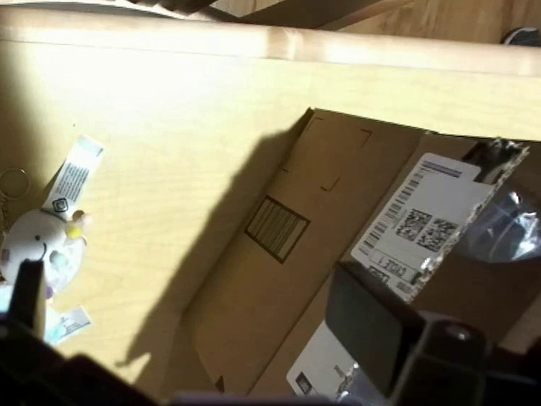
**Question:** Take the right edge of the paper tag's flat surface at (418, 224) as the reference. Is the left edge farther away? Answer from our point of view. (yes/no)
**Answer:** Yes

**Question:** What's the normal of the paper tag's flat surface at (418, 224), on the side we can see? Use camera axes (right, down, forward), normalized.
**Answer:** (-0.79, -0.49, -0.37)

